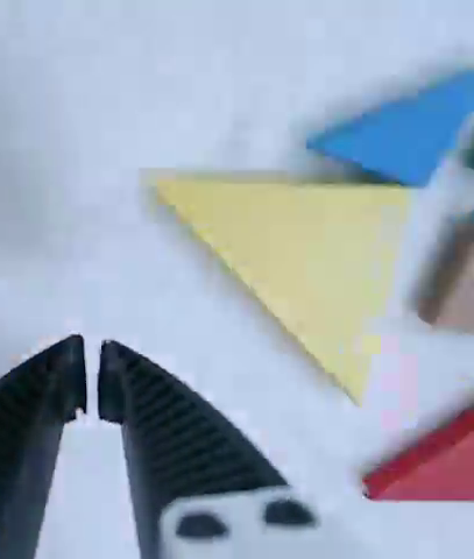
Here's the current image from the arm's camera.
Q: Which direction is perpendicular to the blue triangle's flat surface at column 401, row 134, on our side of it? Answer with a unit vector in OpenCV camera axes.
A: [0.21, 0.26, -0.94]
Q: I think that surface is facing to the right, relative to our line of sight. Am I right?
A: Yes
